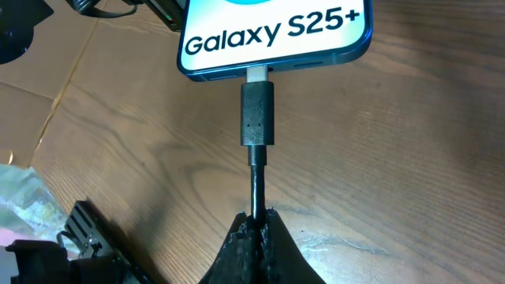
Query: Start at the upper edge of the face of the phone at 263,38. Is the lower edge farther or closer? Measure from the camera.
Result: Closer
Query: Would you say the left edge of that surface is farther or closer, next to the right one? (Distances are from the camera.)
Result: Farther
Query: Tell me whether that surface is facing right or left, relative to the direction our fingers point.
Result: Left
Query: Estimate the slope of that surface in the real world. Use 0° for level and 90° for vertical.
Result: 12 deg
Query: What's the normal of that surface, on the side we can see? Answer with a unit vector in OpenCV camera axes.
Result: x=-0.33, y=-0.20, z=-0.92
